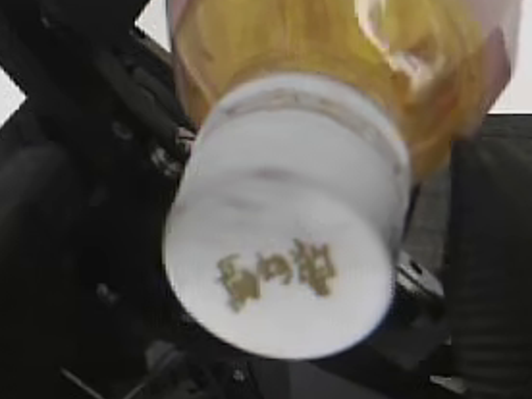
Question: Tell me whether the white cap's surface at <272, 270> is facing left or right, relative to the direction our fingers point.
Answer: Left.

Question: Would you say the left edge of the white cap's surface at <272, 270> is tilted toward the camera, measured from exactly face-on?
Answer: No.

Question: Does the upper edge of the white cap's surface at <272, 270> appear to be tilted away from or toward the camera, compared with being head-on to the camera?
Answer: Toward.

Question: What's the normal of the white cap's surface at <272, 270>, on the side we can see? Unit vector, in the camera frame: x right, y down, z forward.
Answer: x=-0.21, y=0.50, z=-0.84

